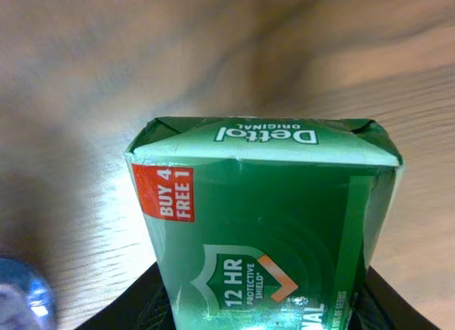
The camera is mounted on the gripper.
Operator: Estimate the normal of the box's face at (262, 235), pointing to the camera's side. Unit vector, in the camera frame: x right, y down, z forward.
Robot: (-0.10, 0.39, -0.92)
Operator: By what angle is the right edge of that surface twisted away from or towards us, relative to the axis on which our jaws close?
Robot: 1 degree away.
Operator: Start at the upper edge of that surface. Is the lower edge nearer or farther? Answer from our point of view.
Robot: Farther.
